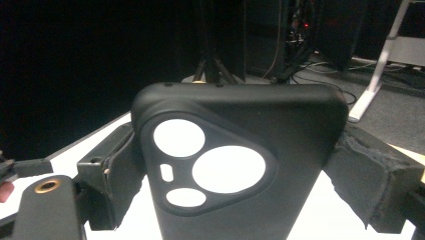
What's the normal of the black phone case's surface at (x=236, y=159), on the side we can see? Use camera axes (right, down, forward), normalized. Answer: (0.03, 0.48, -0.88)
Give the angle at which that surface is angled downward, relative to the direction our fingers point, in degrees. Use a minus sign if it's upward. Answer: 11
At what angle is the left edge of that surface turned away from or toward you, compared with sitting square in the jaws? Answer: Toward by 2°
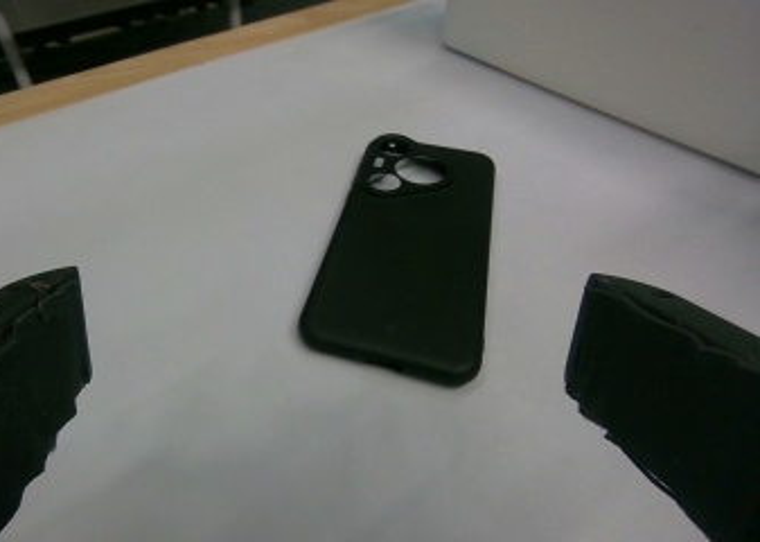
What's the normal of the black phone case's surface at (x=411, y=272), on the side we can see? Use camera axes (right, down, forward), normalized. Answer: (0.12, -0.68, -0.72)
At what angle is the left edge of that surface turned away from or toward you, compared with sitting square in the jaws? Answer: Away by 1°
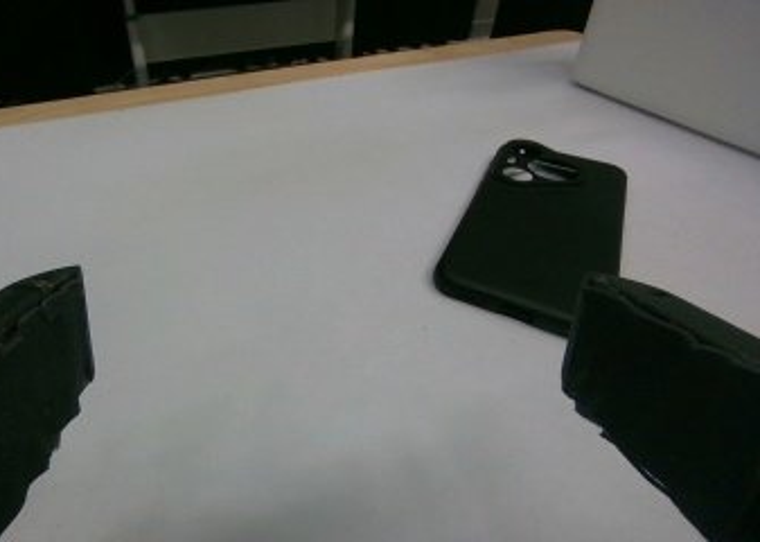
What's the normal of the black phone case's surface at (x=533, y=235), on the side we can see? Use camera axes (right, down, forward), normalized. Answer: (0.13, -0.75, -0.64)
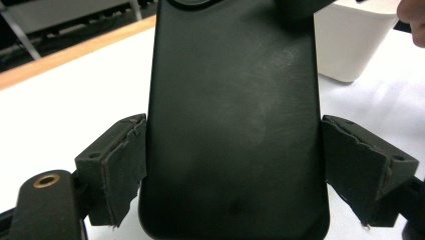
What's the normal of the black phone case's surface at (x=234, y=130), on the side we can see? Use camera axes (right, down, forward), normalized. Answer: (0.04, -0.16, -0.99)
